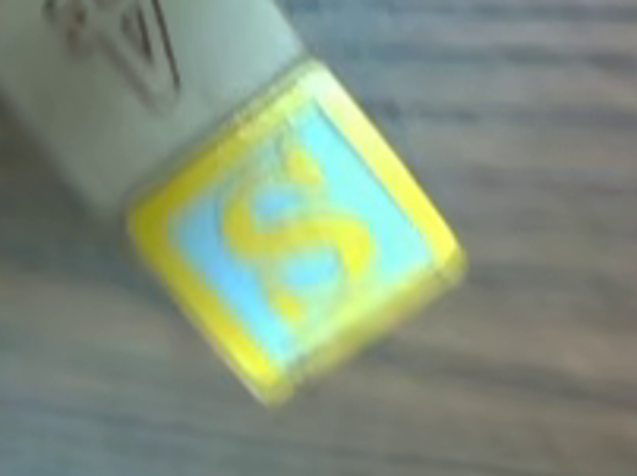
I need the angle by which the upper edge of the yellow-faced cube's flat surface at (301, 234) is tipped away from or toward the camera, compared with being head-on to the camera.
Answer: 11° toward
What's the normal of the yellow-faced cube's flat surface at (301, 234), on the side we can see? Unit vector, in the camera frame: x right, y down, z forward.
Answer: [0.19, 0.20, -0.96]
